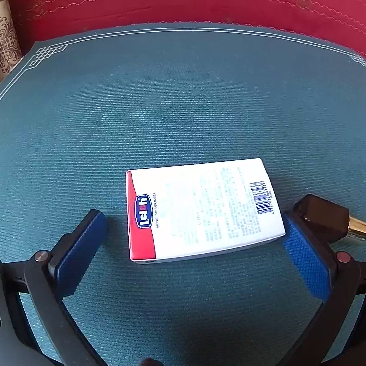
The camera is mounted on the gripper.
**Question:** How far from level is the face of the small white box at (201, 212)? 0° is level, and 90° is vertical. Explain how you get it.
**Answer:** Normal (right, down, forward): x=0.03, y=-0.42, z=-0.91
Up: x=0.02, y=-0.48, z=-0.88
Result: 4°

